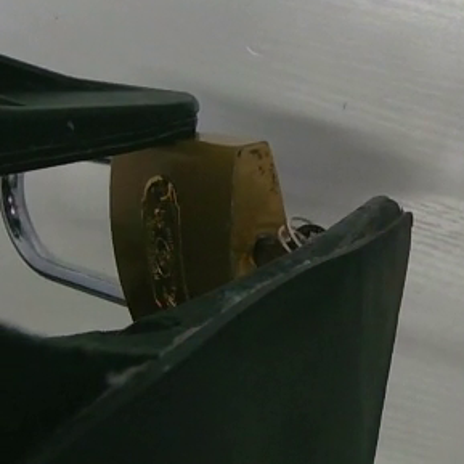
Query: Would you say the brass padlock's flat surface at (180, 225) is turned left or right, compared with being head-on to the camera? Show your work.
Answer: Normal (right, down, forward): x=-0.71, y=0.22, z=-0.67
Result: Left.
